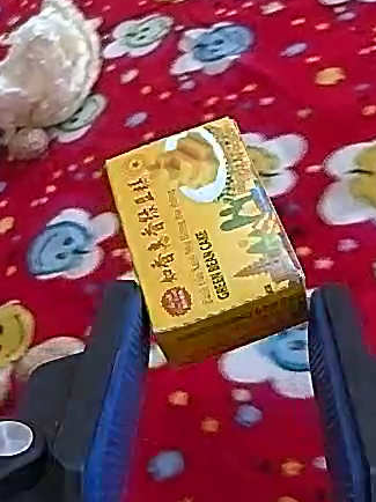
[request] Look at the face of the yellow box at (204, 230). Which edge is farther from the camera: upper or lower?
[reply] the upper edge
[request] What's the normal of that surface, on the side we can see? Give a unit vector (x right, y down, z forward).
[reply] x=-0.22, y=-0.53, z=-0.82
